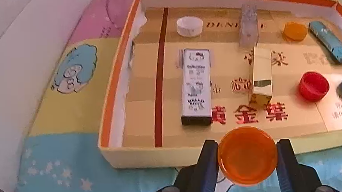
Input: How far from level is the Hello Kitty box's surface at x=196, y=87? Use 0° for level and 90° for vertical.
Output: 4 degrees
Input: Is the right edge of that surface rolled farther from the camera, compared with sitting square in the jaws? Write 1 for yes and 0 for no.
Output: 1
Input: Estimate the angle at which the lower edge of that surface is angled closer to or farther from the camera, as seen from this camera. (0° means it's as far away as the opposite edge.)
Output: closer by 39 degrees
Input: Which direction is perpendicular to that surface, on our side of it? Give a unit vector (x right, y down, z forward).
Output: [-0.04, -0.59, -0.80]
